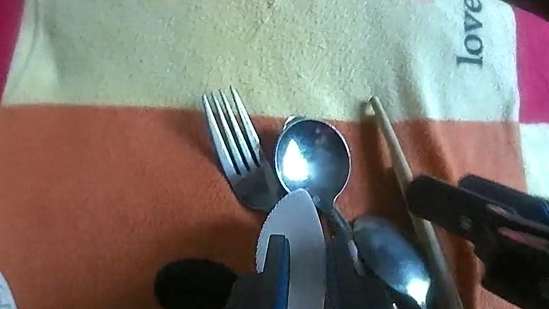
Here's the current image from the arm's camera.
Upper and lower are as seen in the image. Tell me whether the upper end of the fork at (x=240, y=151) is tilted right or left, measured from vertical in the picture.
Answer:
Left.
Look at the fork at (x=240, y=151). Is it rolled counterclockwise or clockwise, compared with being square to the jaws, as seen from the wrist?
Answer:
Counterclockwise.
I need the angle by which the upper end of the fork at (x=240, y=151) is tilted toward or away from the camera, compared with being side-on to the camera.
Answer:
Away by 17 degrees.
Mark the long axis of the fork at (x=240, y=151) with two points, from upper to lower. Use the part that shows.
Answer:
(x=215, y=89) and (x=266, y=212)
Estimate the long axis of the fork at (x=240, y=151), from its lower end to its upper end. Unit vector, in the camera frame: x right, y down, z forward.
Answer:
[-0.39, -0.89, 0.23]
